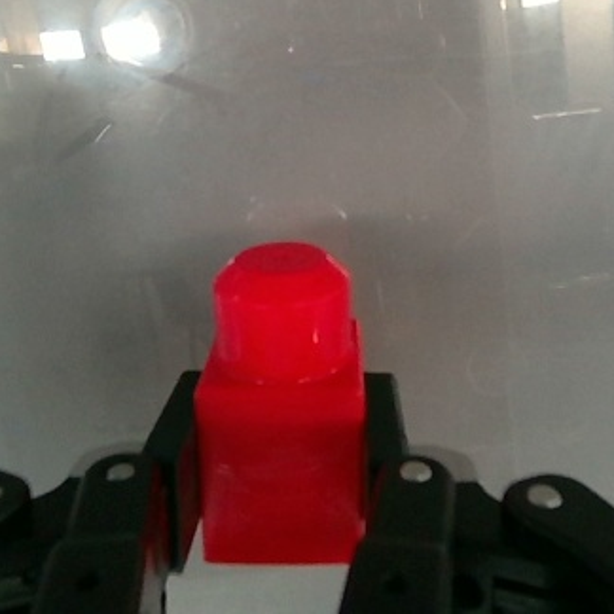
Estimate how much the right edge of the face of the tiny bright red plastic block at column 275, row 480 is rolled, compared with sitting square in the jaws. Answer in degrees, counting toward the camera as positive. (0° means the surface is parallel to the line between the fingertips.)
0

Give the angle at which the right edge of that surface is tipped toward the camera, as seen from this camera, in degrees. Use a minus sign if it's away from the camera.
5

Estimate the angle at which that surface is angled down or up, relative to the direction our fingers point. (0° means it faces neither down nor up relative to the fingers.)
Down by 2°

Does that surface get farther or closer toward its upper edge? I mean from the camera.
Closer

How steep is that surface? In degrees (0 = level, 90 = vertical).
4°

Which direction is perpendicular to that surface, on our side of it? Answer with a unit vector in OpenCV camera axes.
[-0.04, 0.30, -0.95]

